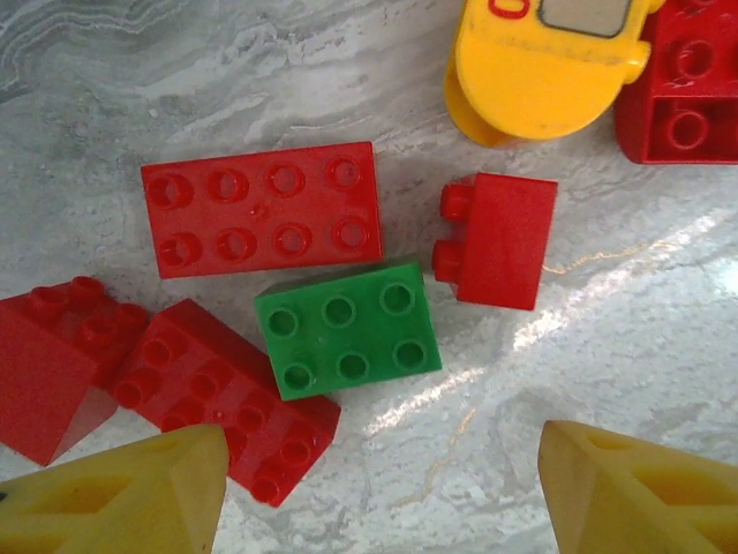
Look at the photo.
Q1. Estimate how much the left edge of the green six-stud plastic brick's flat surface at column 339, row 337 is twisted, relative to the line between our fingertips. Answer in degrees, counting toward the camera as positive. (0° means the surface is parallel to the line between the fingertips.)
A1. -3

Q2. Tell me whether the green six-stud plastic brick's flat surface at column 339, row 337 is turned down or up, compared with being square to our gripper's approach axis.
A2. up

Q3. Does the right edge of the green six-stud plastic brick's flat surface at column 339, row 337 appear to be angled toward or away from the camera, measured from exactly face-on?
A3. toward

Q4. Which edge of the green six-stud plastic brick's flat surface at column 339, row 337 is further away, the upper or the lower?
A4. lower

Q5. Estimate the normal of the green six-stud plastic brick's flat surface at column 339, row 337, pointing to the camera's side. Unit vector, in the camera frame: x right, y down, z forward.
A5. (-0.07, 0.15, -0.99)

